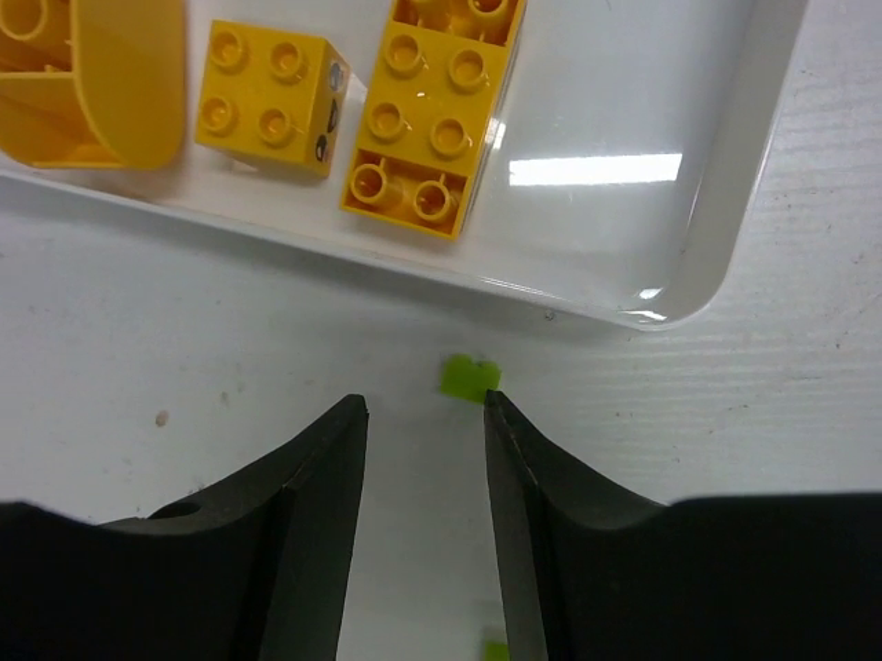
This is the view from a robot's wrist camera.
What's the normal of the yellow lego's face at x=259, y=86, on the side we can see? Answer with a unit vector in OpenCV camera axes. (-0.12, 0.12, -0.99)
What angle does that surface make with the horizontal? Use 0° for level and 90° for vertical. 2 deg.
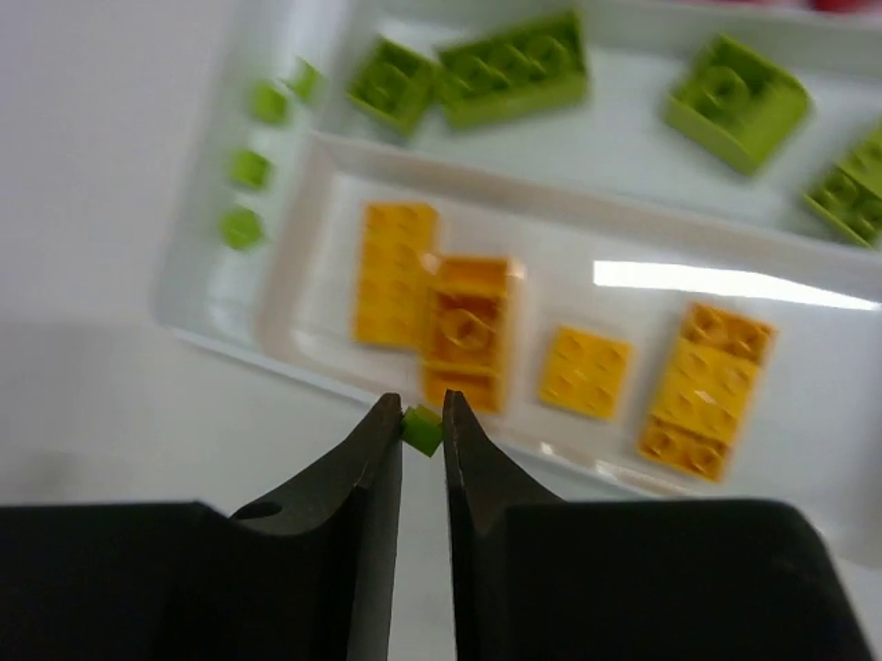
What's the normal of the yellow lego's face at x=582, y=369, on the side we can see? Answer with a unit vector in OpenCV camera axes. (-0.33, -0.15, -0.93)
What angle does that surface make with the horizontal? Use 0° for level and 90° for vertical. 4 deg.
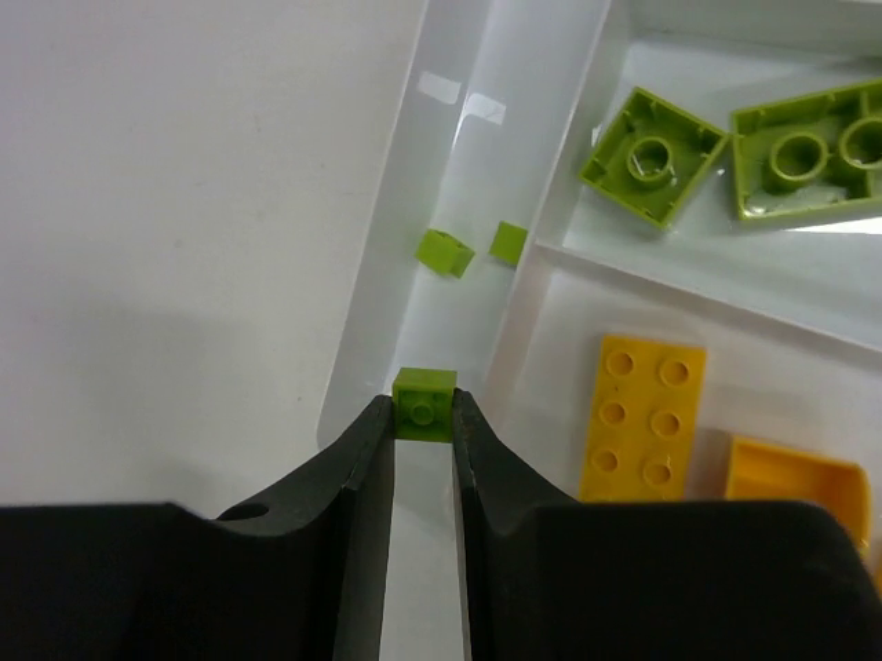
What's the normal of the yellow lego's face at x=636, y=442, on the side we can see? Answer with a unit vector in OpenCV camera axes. (-0.43, 0.05, -0.90)
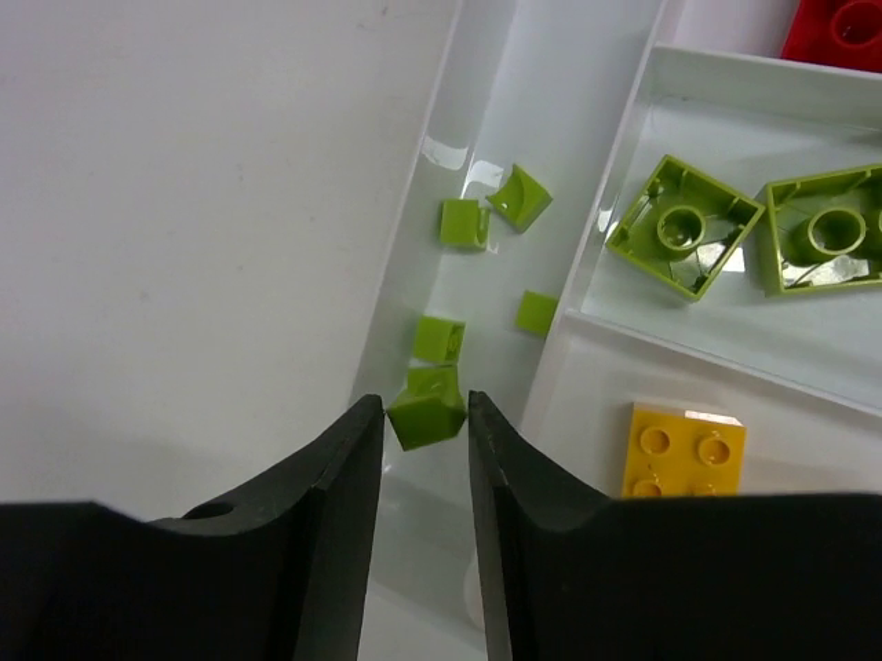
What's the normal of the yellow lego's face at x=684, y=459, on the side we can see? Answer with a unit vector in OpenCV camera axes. (-0.38, -0.05, -0.92)
